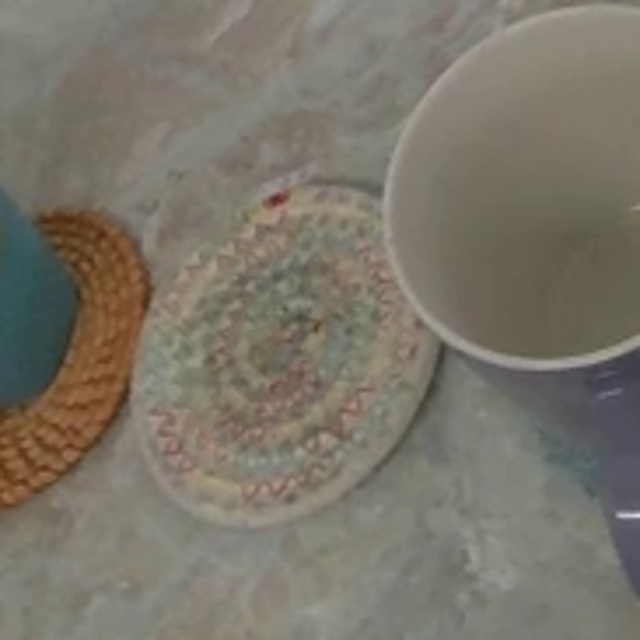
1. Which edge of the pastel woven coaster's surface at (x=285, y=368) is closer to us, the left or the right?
Right
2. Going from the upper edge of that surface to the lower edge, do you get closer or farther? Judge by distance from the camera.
Closer
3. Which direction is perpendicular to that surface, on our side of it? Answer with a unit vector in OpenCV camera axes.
[-0.49, -0.40, -0.77]
